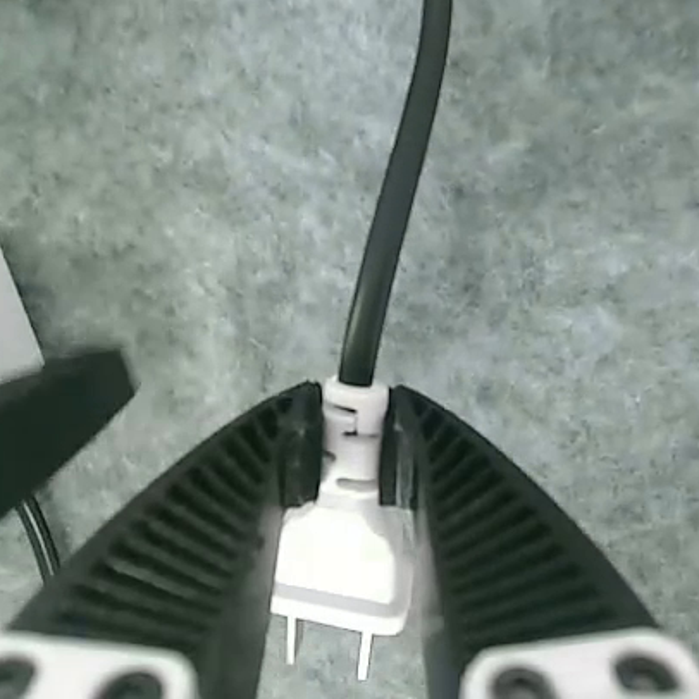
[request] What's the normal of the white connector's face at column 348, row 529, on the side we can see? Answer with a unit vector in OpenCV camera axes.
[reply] (-0.16, 0.29, -0.94)
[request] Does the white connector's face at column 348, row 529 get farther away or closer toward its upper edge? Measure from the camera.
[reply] closer
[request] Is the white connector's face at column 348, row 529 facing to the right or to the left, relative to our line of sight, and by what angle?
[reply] 10 degrees to the left
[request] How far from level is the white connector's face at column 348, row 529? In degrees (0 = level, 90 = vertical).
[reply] 4 degrees
